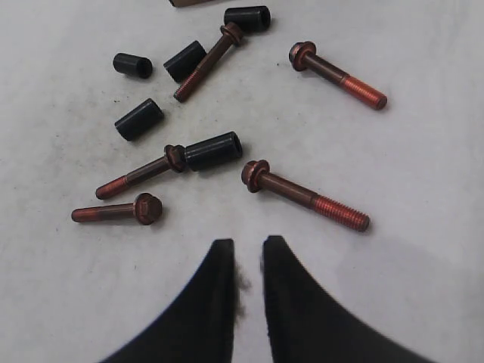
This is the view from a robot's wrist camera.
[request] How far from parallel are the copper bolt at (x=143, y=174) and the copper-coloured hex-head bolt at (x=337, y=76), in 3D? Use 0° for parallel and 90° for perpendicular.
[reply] 64°
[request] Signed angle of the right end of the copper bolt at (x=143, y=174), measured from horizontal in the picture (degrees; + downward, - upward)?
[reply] -26
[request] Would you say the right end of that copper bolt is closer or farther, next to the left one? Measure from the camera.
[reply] Closer
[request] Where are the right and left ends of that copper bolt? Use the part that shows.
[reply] (x=186, y=152) and (x=96, y=196)
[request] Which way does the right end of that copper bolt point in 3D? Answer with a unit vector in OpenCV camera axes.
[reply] (0.86, -0.38, -0.33)
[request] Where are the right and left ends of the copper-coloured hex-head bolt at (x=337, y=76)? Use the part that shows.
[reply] (x=384, y=106) and (x=292, y=47)
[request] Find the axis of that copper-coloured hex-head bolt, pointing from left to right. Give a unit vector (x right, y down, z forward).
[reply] (0.58, 0.62, -0.53)
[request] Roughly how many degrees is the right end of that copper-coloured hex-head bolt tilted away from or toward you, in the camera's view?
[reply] 32° toward
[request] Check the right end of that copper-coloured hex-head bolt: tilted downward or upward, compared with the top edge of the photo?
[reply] Down
